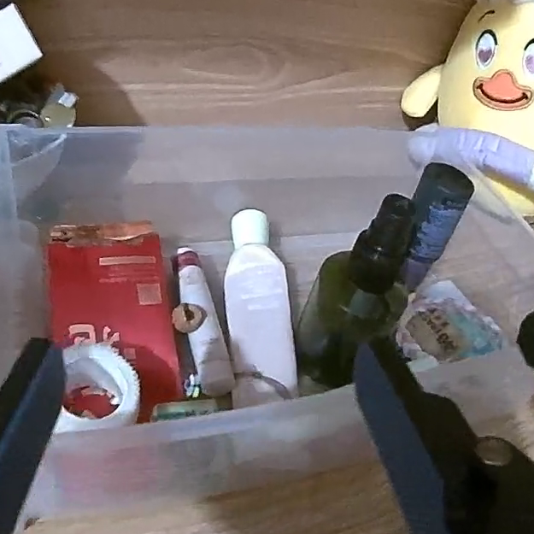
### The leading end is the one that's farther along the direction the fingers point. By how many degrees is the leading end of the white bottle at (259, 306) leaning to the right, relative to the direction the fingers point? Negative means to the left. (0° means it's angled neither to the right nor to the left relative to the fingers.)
-2

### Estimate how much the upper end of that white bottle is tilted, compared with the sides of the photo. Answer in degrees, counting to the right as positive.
-7

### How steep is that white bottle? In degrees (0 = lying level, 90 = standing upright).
4°

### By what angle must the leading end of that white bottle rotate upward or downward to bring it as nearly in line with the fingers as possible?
turn it 27° downward

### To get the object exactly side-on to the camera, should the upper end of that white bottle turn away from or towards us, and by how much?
turn it 38° towards us

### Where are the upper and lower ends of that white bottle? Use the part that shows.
(246, 209) and (271, 403)

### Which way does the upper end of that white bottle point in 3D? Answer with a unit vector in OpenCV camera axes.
x=-0.12, y=-0.75, z=0.65

